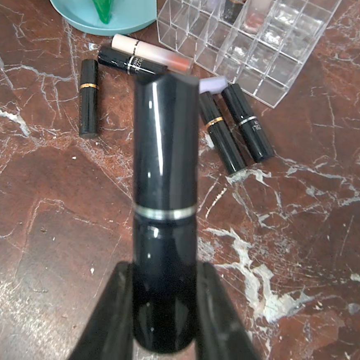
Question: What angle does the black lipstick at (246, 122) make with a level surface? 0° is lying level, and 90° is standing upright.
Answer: 1°.

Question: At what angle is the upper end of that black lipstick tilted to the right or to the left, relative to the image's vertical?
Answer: 27° to the left.

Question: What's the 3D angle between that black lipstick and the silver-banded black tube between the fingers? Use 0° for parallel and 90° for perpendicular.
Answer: 31°.

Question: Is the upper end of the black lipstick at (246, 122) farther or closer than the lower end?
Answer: Farther.

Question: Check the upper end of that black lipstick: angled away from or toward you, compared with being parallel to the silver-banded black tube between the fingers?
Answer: Away from me.

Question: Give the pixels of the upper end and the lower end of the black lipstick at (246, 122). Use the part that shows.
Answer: (228, 85) and (265, 160)

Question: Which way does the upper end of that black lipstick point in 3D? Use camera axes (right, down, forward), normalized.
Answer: x=-0.37, y=-0.91, z=0.16

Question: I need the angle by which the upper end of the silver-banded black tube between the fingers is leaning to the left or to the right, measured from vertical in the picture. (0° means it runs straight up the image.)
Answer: 0°.

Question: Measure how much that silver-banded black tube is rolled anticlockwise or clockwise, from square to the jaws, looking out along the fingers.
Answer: 1° anticlockwise.

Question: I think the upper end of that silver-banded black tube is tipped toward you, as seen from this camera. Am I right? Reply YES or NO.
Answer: YES

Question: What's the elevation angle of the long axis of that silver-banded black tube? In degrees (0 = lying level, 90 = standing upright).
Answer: 22°.

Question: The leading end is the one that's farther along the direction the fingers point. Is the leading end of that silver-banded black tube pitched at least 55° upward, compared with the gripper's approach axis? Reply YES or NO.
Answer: YES

